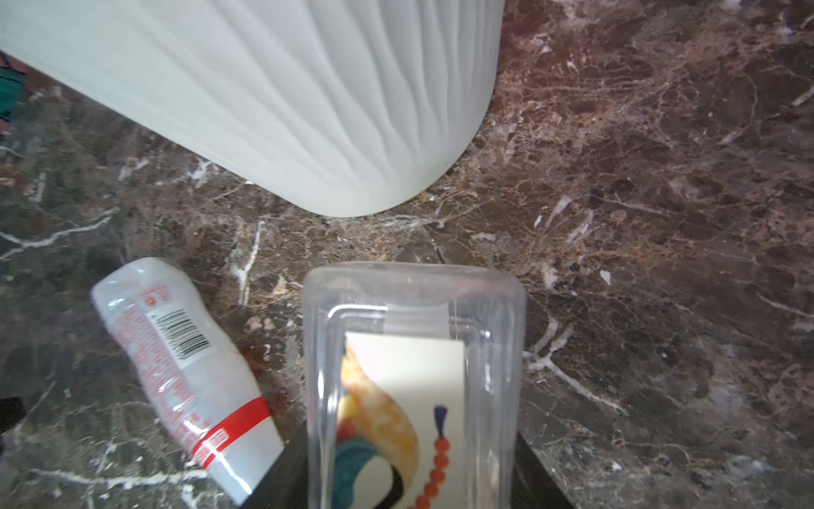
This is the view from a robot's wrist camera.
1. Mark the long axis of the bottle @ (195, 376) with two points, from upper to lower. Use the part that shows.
(125, 264) and (262, 481)
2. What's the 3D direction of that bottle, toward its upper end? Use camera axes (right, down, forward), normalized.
x=-0.67, y=-0.72, z=0.19
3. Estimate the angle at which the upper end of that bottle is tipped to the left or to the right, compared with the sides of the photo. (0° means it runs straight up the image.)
Left by 32°.
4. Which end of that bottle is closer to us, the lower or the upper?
Lower.
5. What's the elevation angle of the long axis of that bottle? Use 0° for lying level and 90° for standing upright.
9°.
